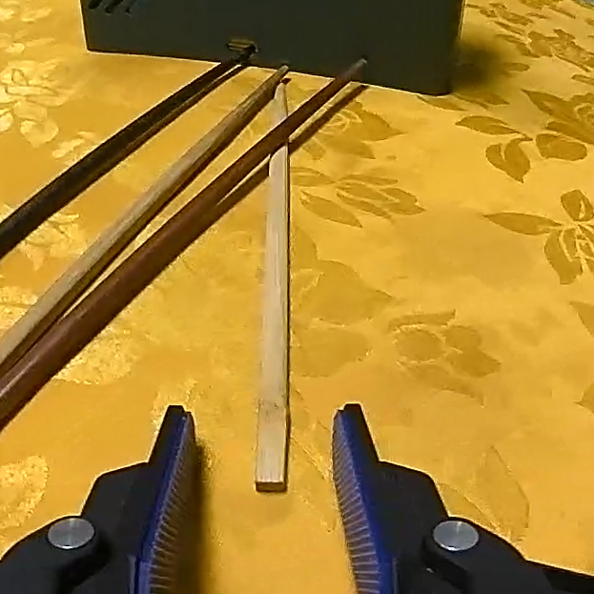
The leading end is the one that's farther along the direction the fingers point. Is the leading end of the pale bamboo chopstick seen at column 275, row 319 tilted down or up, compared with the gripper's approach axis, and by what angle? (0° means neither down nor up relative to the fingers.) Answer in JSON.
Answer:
{"direction": "up", "degrees": 28}
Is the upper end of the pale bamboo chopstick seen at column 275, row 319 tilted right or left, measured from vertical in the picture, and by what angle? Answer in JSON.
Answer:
{"direction": "right", "degrees": 1}
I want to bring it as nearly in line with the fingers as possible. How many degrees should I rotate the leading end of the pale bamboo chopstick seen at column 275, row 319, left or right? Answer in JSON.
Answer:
{"turn": "left", "degrees": 2}
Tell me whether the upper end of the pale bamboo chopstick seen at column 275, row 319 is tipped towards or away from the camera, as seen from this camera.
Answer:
away
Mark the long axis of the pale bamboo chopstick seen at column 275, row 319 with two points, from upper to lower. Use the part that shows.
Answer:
column 279, row 146 and column 271, row 492
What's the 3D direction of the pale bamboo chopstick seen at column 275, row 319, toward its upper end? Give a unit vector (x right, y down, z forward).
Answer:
(-0.01, -0.70, 0.71)
